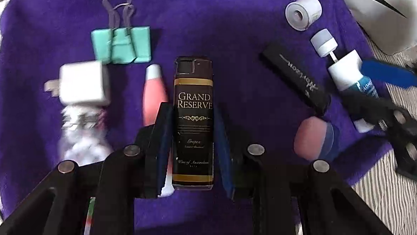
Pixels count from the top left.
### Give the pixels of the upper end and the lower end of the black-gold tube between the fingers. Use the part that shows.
(192,56) and (194,189)

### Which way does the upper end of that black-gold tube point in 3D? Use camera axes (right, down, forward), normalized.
x=-0.03, y=-0.99, z=0.14

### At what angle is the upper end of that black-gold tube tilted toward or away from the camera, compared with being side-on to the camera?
away from the camera by 7 degrees

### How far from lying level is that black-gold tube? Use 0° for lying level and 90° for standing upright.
2 degrees

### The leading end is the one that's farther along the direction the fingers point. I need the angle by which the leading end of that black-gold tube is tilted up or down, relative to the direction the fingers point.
up by 50 degrees

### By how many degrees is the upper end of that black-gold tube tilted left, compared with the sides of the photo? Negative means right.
1

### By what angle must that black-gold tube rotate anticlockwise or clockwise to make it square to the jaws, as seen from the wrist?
turn it clockwise by 1 degree

